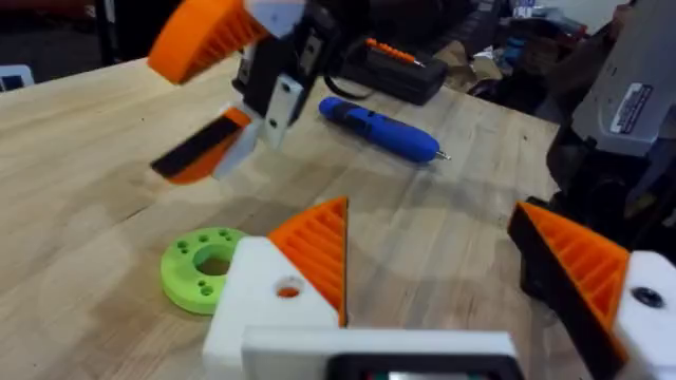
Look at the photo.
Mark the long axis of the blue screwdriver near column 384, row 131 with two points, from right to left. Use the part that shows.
column 449, row 159 and column 319, row 103
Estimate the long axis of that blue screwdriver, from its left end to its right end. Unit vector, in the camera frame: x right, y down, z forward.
[0.83, 0.43, -0.35]
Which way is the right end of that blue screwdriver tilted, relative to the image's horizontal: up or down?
Down
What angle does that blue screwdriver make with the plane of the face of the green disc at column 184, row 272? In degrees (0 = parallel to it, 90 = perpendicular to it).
0 deg
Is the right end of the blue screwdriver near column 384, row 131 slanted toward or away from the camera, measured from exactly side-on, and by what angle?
Toward by 18 deg
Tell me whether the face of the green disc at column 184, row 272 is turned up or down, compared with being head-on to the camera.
Up
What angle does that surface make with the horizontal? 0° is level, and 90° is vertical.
1 deg
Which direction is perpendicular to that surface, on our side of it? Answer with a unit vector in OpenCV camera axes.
[0.18, -0.80, -0.58]
